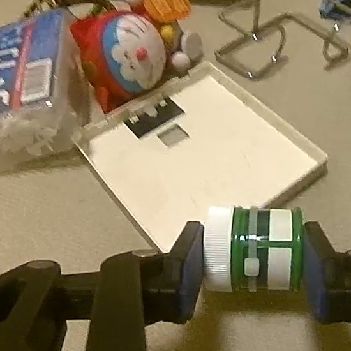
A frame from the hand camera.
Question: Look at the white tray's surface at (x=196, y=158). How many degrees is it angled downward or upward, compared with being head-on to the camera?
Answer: Upward by 39 deg

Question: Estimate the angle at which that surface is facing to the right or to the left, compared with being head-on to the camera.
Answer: To the left by 4 deg

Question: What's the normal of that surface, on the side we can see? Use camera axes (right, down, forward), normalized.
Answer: (-0.09, -0.60, -0.79)

